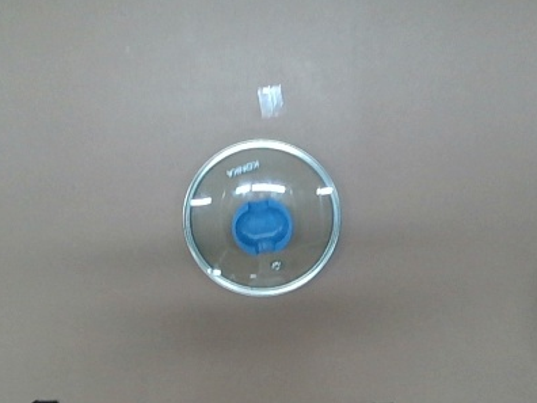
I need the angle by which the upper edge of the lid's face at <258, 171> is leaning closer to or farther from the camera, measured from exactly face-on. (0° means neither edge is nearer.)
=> 3 degrees closer
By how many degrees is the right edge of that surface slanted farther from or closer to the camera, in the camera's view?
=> 1 degree closer
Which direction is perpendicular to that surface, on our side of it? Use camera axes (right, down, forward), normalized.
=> x=0.00, y=0.10, z=-0.99
